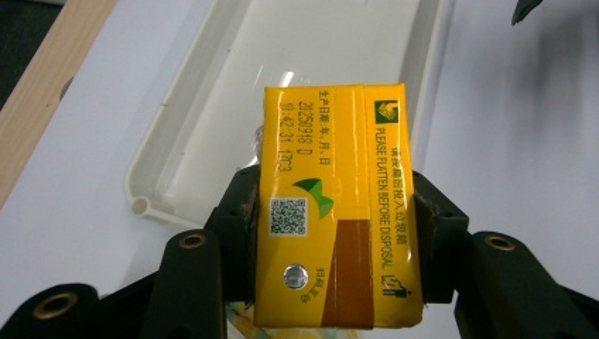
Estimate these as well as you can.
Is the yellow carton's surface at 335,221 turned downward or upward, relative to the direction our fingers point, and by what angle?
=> up by 33°
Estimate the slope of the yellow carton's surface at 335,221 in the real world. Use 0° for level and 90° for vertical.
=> 5°
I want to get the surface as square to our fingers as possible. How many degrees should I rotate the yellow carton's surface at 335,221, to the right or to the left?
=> turn it right by 2°
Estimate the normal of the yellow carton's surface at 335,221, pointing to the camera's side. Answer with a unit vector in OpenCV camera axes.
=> (-0.03, -0.25, -0.97)
